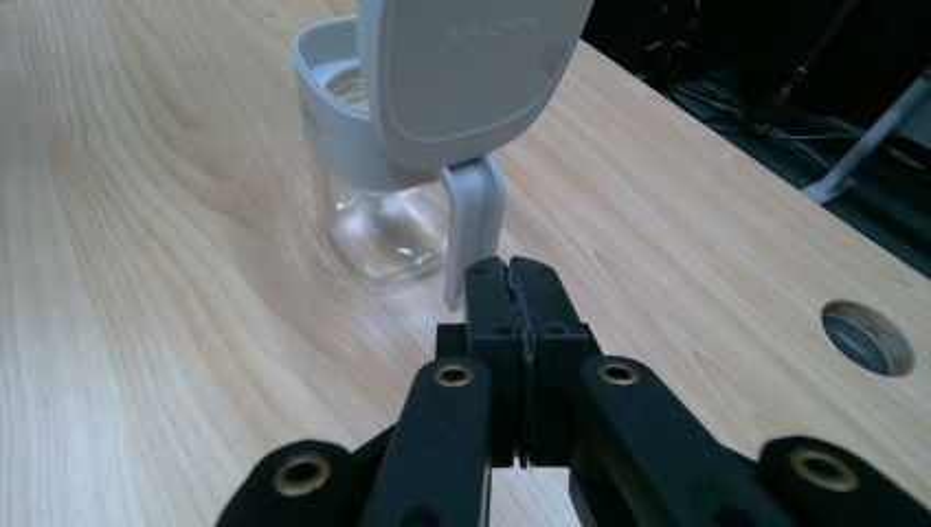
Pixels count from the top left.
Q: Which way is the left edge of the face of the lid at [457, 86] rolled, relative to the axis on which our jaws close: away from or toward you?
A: Toward.
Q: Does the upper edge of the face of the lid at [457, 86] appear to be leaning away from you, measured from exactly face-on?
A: No.
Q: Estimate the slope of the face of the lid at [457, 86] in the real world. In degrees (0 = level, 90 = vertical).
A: 90°.
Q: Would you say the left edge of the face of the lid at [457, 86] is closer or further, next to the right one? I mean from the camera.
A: Closer.
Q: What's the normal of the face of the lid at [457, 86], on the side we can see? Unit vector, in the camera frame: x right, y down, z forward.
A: [0.54, 0.70, -0.47]
